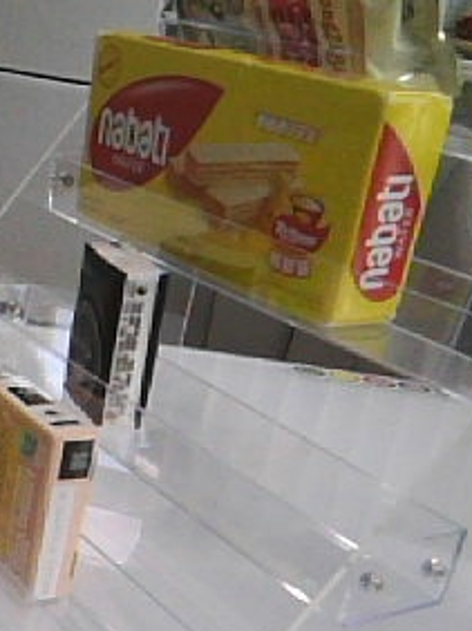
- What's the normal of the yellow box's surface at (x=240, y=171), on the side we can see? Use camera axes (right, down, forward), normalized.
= [-0.75, 0.04, -0.66]
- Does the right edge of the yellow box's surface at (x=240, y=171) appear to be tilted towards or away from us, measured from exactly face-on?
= Towards us.
